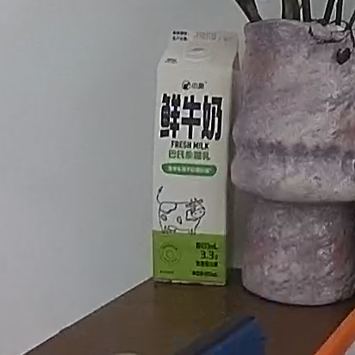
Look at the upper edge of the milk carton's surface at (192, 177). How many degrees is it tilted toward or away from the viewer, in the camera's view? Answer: Toward by 7 degrees
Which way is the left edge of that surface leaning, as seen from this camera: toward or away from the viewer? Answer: Away
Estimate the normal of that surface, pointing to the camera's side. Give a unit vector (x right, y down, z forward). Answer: [-0.22, 0.12, -0.97]
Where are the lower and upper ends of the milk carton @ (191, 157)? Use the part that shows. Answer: (191, 284) and (198, 30)
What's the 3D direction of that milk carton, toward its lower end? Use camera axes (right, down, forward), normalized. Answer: [-0.02, 0.99, 0.12]
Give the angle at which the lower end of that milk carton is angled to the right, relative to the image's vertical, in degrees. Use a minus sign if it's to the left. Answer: -1
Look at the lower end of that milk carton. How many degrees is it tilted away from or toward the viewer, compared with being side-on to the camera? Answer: Away by 5 degrees
